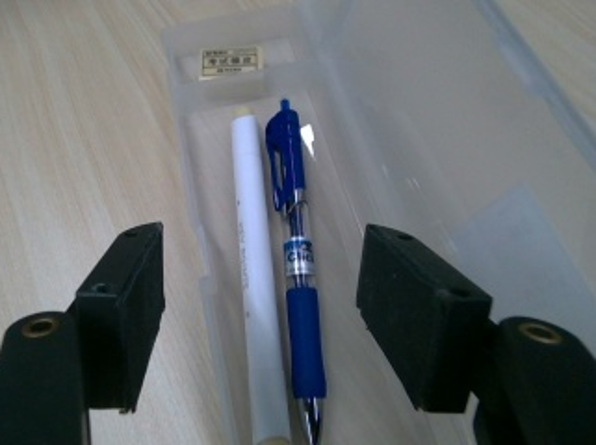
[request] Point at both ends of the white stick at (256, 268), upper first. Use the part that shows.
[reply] (241, 108) and (273, 444)
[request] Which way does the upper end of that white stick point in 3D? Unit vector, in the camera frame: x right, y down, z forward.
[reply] x=-0.13, y=-0.90, z=0.41
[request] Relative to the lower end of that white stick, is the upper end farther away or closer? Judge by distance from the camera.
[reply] farther away
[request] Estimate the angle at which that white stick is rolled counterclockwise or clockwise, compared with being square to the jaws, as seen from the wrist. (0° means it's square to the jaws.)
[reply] 4 deg counterclockwise
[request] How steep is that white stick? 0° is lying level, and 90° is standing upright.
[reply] 0 deg
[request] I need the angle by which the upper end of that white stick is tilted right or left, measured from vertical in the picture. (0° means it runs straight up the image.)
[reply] 5 deg left
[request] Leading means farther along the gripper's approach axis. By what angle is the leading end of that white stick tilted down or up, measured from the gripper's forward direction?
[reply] 47 deg up
